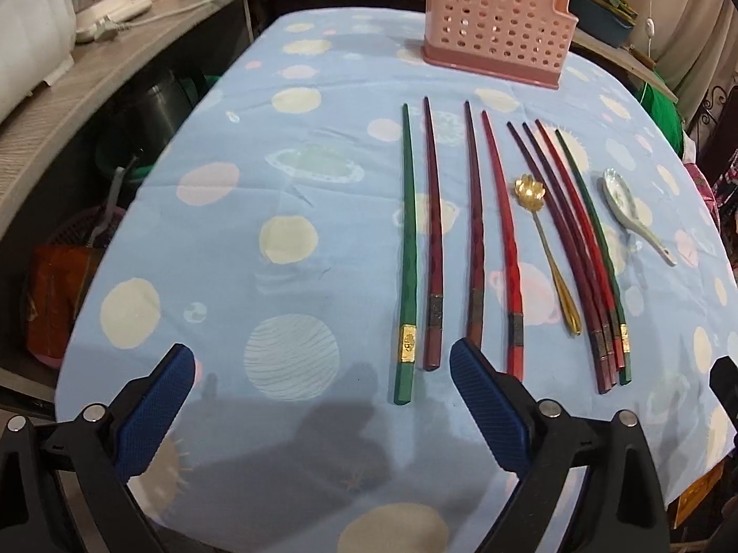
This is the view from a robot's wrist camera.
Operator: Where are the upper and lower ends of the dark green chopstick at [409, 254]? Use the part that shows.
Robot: [404, 103] and [401, 404]
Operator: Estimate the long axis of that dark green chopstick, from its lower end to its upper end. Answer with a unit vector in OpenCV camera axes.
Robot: [0.08, -0.87, 0.48]
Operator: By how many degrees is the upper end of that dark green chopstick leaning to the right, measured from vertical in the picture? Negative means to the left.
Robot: 1
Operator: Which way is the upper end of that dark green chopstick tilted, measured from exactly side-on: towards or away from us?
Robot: away from us
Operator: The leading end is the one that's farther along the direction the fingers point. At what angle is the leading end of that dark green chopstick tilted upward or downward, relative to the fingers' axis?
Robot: upward by 42 deg
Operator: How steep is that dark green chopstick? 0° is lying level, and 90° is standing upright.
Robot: 1 deg
